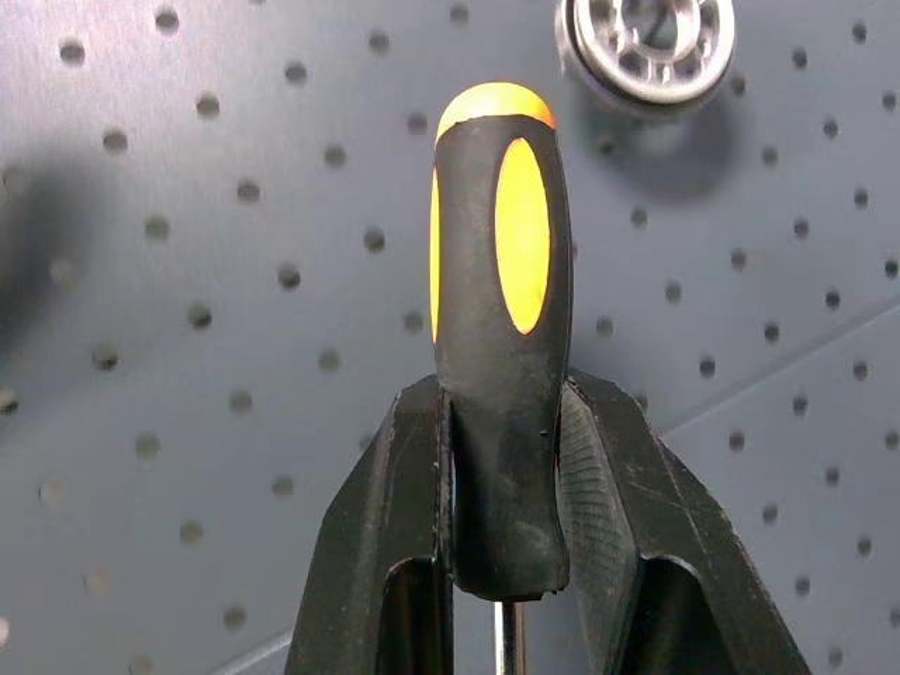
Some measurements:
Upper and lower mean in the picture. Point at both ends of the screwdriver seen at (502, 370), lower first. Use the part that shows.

(513, 674) and (491, 83)

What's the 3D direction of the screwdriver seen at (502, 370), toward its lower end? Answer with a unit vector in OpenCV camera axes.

x=0.03, y=1.00, z=-0.06

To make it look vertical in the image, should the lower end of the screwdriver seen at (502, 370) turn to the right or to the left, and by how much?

turn it 2 degrees to the left

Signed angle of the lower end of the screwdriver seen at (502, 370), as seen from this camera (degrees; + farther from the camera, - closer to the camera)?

0

